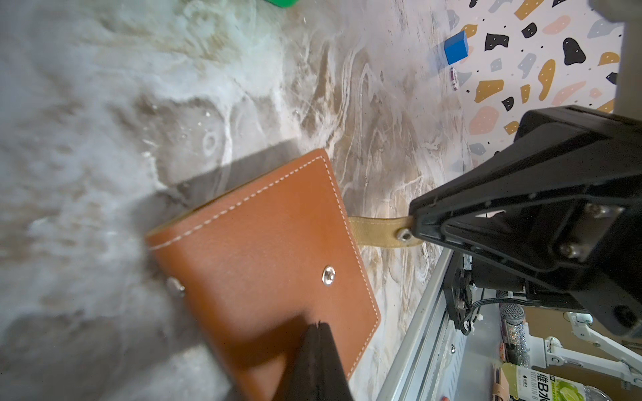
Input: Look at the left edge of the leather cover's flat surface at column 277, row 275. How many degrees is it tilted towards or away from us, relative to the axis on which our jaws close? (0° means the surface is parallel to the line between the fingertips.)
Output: 45 deg towards
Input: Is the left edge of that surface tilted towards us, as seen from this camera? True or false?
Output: true
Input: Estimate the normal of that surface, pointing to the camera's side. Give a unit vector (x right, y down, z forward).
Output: [0.71, -0.08, -0.70]
